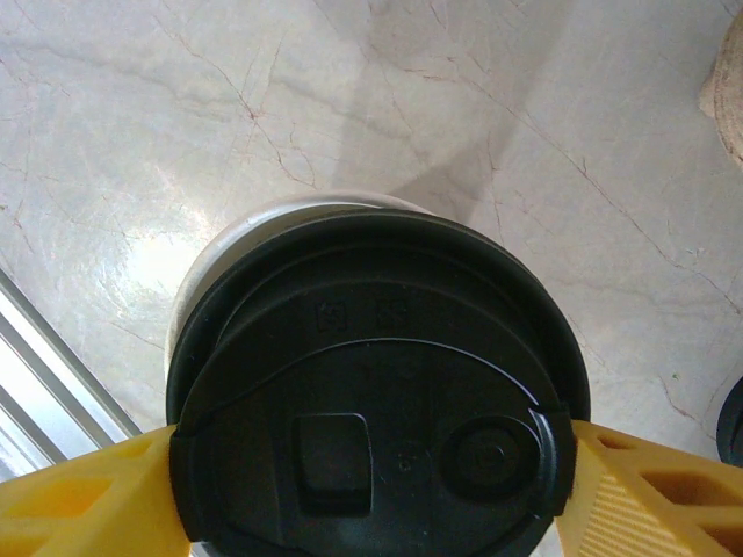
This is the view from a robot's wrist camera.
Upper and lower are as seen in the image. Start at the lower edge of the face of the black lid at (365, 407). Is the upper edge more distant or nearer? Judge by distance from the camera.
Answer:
Nearer
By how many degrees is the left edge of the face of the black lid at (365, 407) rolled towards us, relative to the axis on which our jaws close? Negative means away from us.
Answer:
-1
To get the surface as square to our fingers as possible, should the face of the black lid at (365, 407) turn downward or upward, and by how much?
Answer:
Turn it downward by 16 degrees
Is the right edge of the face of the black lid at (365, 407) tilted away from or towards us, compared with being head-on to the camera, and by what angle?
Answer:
Towards us by 2 degrees
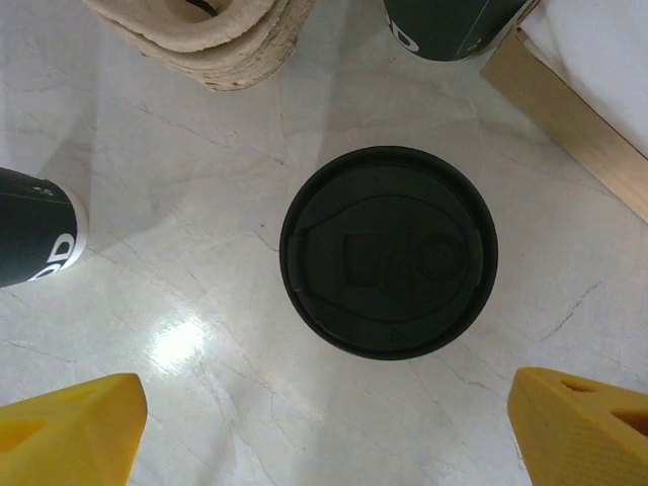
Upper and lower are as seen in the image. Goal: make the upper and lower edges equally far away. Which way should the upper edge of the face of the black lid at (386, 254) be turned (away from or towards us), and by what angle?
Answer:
Turn it away from us by 7 degrees
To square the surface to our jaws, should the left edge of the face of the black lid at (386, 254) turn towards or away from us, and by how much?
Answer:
Turn it towards us by 10 degrees
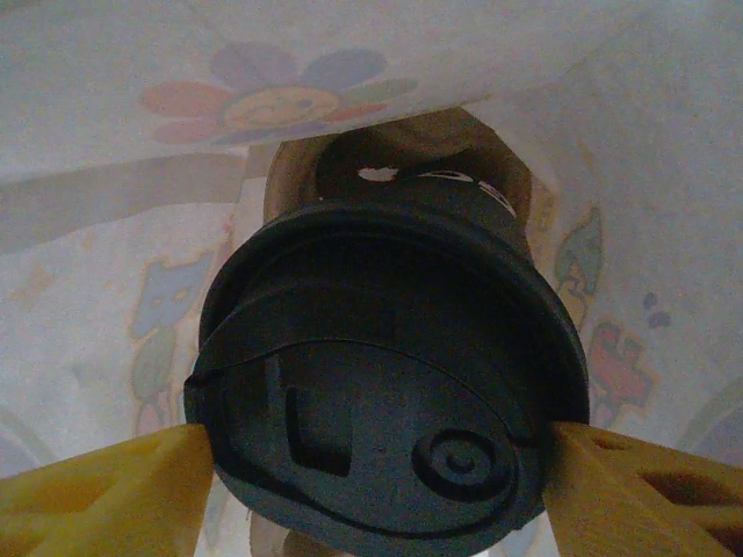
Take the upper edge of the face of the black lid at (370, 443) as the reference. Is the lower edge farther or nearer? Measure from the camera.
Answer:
Farther
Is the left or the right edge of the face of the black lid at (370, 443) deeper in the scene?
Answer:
The left edge
